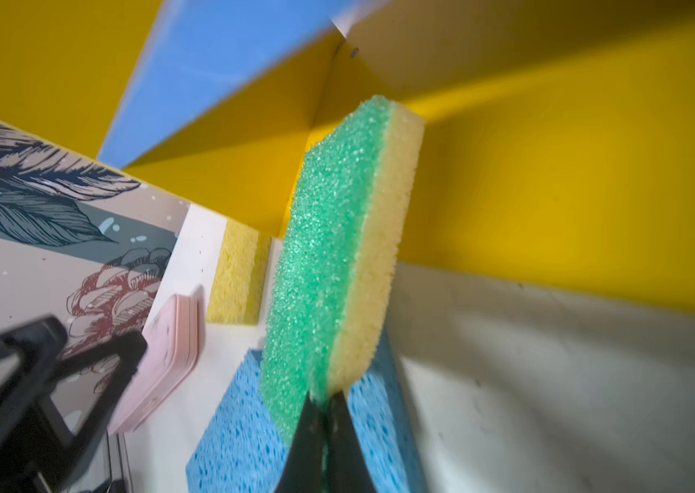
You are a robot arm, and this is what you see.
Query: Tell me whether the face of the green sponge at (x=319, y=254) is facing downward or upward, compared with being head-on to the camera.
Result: up
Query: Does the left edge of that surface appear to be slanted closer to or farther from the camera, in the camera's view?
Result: farther
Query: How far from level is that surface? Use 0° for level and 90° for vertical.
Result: 15°
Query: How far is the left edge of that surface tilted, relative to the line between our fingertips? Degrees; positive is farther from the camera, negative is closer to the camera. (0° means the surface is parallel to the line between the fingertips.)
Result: 58
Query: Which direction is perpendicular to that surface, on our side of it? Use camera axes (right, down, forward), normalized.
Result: x=-0.80, y=-0.19, z=-0.56
